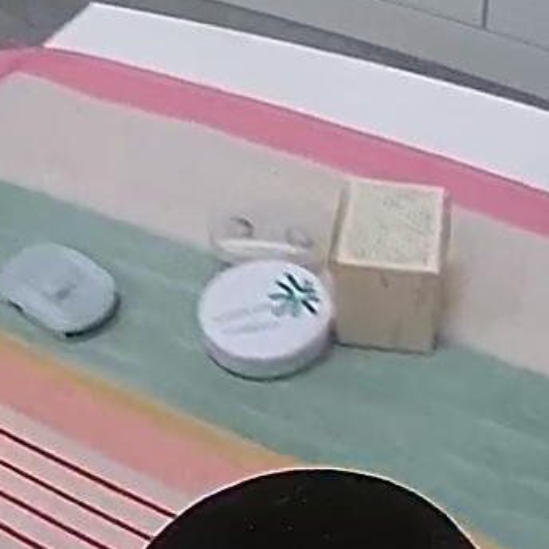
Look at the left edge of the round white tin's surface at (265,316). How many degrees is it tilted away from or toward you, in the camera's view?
5 deg away
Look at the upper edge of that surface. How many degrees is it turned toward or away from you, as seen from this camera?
40 deg away
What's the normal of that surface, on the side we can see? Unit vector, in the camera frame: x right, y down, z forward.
[-0.06, -0.68, -0.73]
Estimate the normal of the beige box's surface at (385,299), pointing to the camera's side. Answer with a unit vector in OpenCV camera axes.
[-0.22, 0.69, -0.69]
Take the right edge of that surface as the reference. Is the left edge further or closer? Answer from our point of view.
further
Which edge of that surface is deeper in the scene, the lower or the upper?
lower
